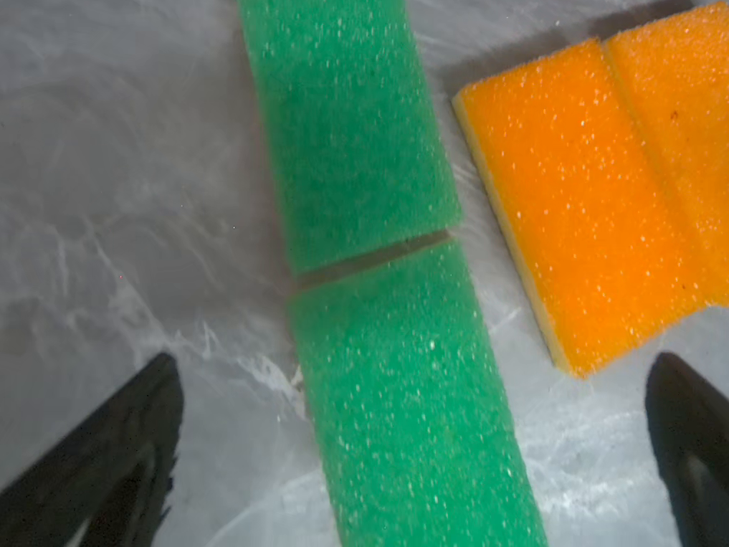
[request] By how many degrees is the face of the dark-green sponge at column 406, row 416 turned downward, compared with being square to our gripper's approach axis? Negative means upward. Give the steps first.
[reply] Normal (right, down, forward): (0.06, 0.08, -0.99)
Fingers: (0.07, -0.70, 0.71)
Result: -39
